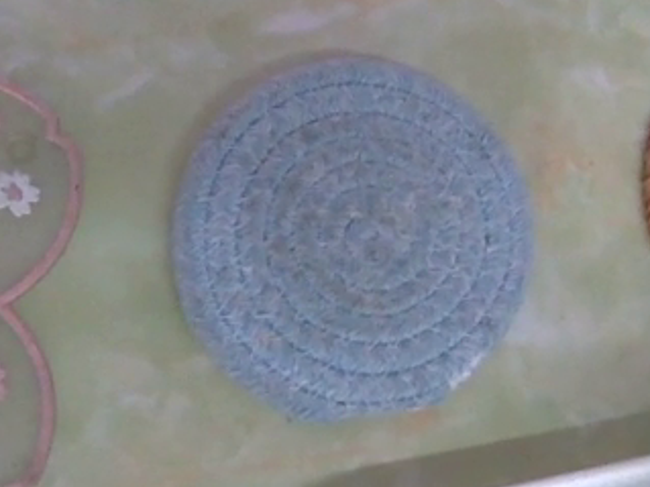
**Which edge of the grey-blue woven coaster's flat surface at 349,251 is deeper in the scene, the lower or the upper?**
upper

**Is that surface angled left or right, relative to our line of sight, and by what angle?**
12 degrees right

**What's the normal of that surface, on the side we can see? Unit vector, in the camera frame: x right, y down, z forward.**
(0.17, -0.18, -0.97)

